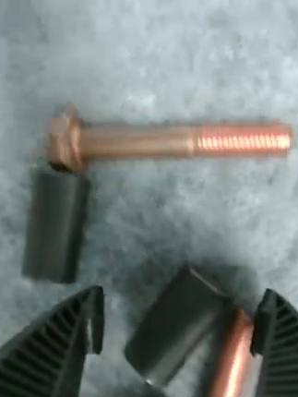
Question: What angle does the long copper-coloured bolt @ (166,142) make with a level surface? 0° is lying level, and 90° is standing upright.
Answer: 3 degrees

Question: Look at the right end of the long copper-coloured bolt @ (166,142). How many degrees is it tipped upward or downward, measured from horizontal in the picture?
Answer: upward by 2 degrees

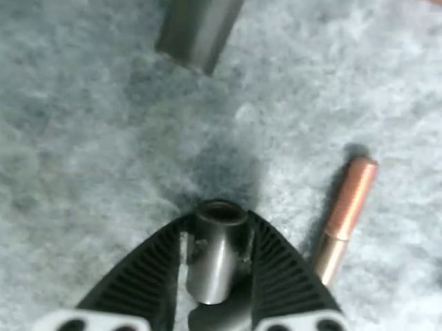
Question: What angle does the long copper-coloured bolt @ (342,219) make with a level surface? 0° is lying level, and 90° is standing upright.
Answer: 2 degrees

